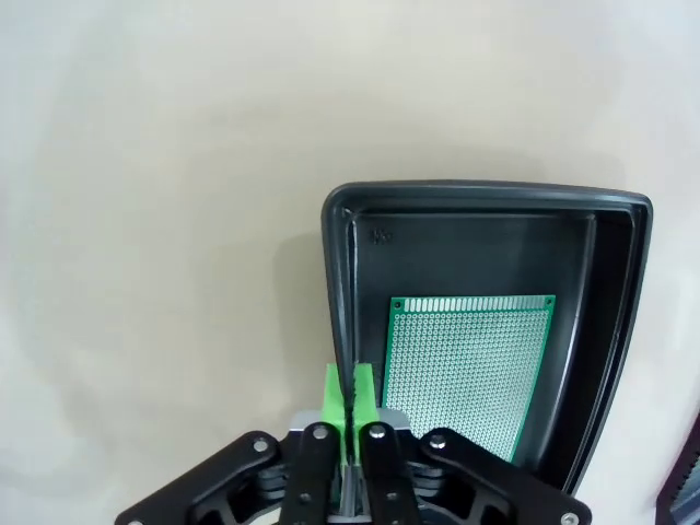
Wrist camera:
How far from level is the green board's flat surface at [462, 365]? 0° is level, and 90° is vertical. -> 2°.
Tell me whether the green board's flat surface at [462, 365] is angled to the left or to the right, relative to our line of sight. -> To the right.
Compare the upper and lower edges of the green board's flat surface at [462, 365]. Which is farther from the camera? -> The lower edge.
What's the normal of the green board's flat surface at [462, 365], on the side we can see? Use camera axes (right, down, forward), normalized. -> (0.08, 0.26, -0.96)
